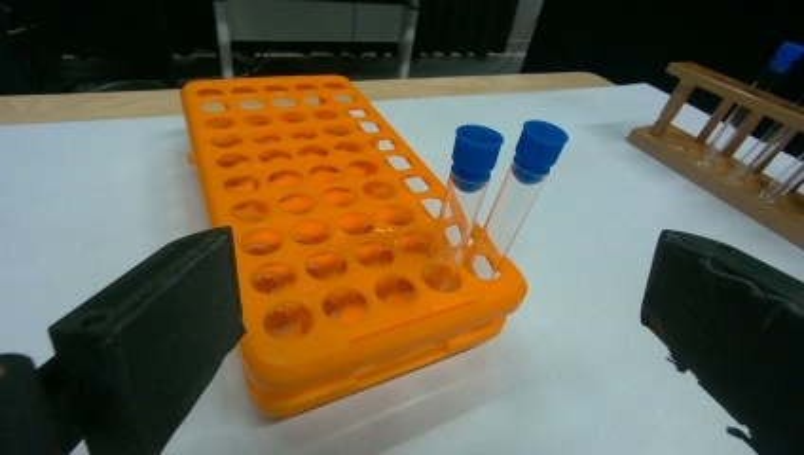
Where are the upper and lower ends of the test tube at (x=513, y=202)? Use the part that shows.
(x=550, y=123) and (x=478, y=277)

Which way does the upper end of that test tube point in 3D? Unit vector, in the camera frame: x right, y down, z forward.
x=0.16, y=-0.70, z=-0.69

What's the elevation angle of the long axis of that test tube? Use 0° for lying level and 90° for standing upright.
86 degrees

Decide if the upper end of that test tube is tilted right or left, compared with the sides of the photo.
right

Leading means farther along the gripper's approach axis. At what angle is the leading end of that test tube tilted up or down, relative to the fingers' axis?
down by 63 degrees

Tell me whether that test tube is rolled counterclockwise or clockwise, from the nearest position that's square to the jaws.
clockwise

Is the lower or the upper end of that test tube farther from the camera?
the lower end

